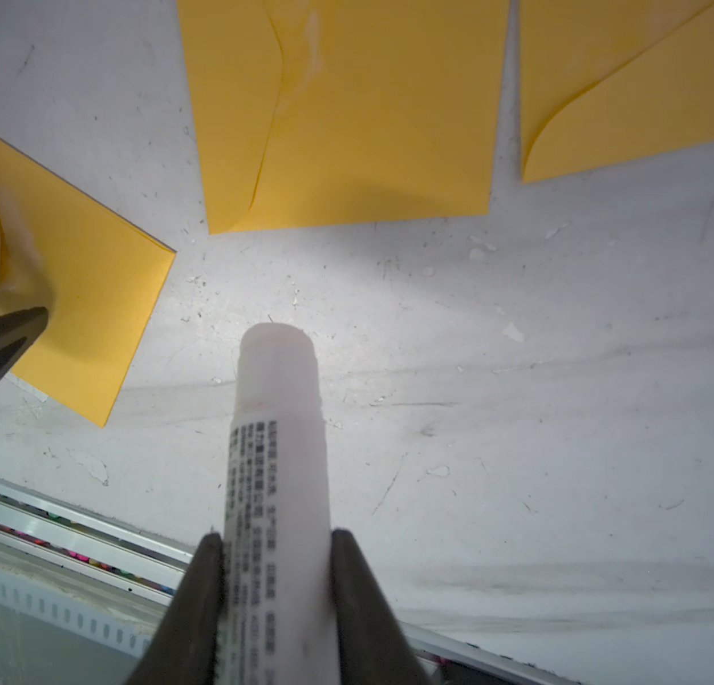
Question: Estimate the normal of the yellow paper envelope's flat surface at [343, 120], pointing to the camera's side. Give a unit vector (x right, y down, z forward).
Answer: (0.02, 0.42, -0.91)

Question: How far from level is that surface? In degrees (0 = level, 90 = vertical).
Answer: 0°.

